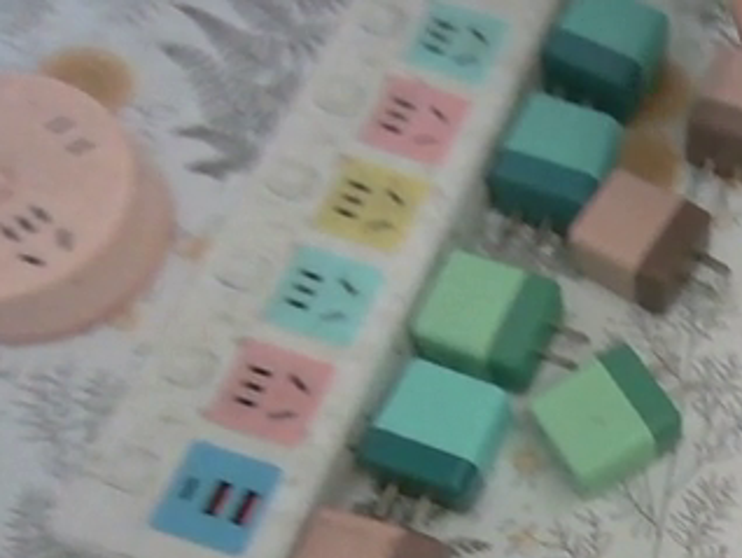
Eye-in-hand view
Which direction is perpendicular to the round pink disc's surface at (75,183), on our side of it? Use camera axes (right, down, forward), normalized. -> x=-0.26, y=-0.53, z=-0.81
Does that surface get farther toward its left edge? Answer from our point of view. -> yes
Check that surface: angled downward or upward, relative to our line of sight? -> up
